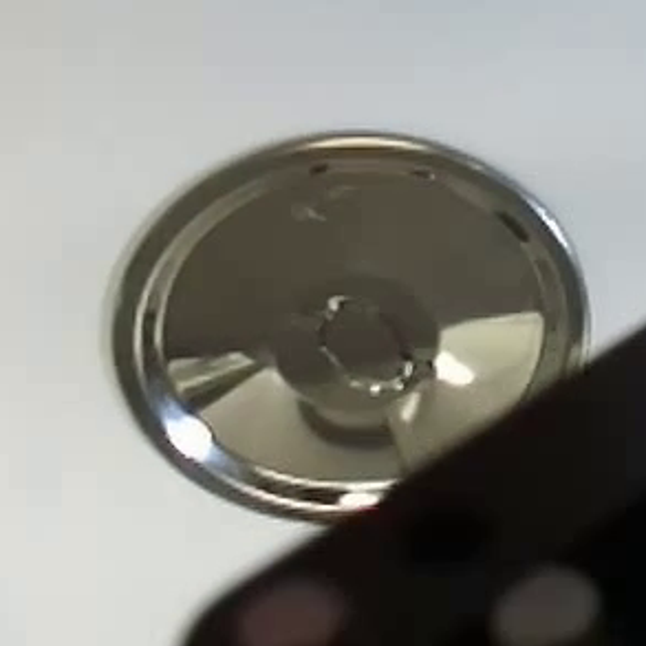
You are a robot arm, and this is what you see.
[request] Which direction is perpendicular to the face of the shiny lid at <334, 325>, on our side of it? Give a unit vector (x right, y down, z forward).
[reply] x=-0.04, y=0.52, z=-0.85
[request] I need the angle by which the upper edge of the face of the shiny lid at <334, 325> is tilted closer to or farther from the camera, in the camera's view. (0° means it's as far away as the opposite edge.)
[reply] 32° closer to the camera
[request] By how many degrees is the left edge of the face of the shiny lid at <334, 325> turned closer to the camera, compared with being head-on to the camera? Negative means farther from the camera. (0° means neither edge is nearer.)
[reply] -2
